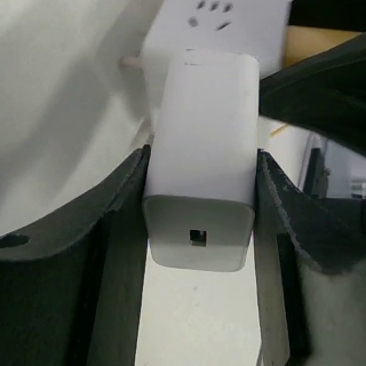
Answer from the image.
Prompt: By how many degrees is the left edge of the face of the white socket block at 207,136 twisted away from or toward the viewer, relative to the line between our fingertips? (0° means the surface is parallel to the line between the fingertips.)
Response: toward the viewer by 3 deg

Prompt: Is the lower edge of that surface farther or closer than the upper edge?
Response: closer

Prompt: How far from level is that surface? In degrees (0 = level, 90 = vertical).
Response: 66 deg

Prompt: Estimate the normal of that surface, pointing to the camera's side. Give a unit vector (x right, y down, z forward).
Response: x=-0.02, y=-0.47, z=-0.88

